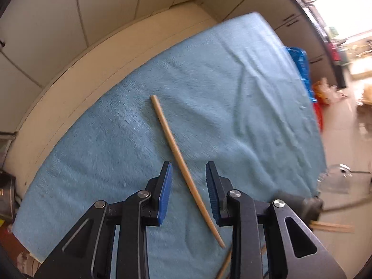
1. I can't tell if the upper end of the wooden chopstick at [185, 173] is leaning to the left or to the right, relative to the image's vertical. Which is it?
left
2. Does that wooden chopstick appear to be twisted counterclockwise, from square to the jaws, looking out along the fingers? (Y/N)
Y
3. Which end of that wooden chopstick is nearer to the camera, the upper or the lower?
upper
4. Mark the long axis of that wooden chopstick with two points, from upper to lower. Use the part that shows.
[152, 95] and [223, 248]
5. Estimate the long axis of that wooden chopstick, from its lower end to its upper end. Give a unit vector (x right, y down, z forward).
(-0.38, -0.91, -0.16)
